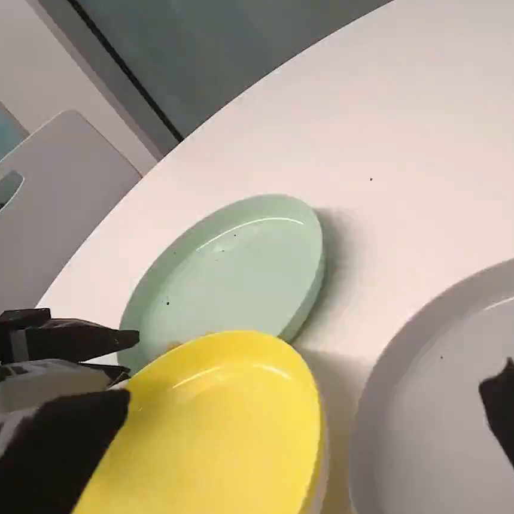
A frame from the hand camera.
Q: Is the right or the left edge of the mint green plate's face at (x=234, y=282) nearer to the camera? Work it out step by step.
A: Normal (right, down, forward): [-0.53, -0.67, -0.52]
Result: The right edge.
